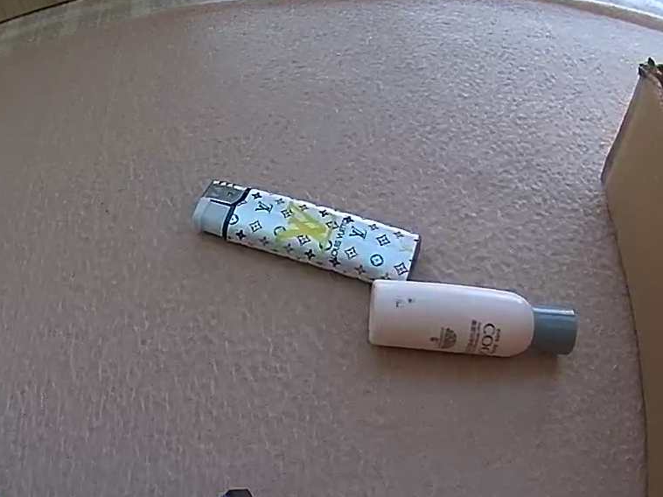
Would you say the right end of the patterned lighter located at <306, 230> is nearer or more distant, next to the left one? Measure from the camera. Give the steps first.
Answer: Ends: right <414, 266>; left <196, 200>
Axis, left to right (right, down, forward): (0.94, 0.28, -0.20)
Result: Nearer.
